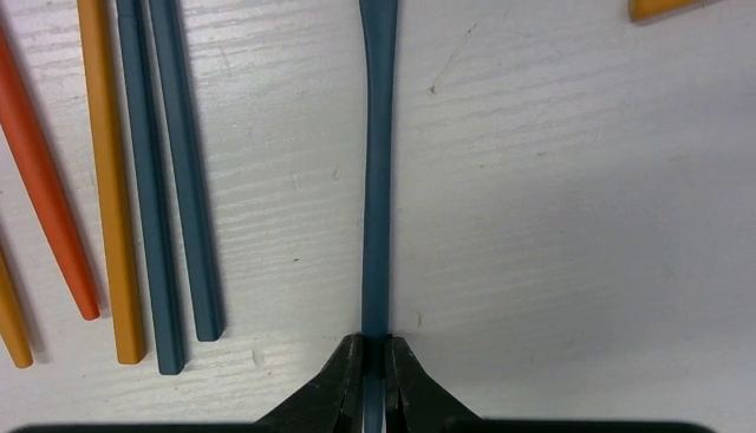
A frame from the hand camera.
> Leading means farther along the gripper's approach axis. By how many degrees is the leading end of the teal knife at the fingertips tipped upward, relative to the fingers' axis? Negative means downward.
57
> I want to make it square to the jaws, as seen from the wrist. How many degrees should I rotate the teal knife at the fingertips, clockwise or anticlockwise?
turn it anticlockwise by 2°
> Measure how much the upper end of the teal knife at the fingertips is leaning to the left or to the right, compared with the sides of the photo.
to the right by 1°
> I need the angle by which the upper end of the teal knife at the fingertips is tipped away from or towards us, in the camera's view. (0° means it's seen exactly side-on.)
towards us by 4°
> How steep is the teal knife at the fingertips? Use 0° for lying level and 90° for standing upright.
1°
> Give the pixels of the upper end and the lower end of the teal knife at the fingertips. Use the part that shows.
(x=382, y=0) and (x=375, y=336)
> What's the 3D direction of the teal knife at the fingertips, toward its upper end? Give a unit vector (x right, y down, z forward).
x=0.02, y=-0.99, z=-0.13
